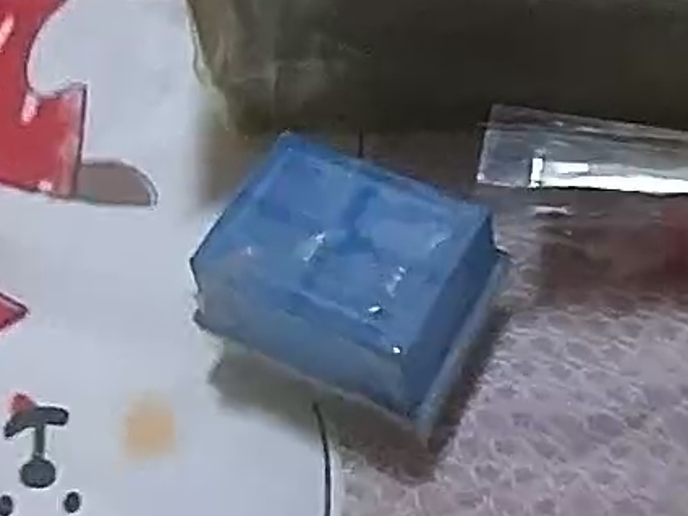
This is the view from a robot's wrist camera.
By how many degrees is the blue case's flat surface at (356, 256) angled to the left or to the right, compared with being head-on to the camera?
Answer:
To the left by 11 deg
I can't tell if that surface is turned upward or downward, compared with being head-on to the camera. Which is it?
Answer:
Upward
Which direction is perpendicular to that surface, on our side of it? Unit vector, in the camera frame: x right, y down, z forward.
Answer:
x=-0.18, y=-0.51, z=-0.84
